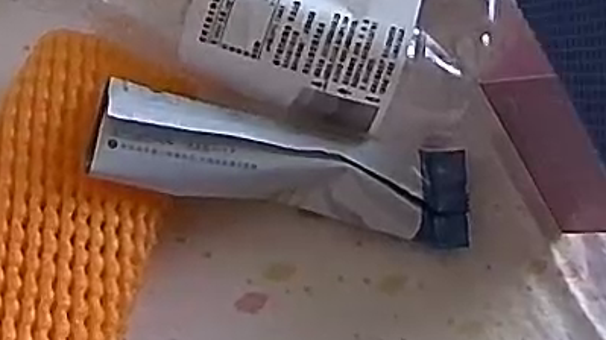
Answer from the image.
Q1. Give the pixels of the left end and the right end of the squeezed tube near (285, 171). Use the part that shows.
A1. (93, 121) and (480, 206)

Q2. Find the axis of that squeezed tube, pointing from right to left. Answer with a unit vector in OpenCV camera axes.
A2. (-0.89, -0.23, -0.40)

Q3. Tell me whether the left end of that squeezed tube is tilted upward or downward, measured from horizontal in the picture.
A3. Upward.

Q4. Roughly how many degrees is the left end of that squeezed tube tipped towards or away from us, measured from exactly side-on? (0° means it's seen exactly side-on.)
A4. Towards us by 23°.

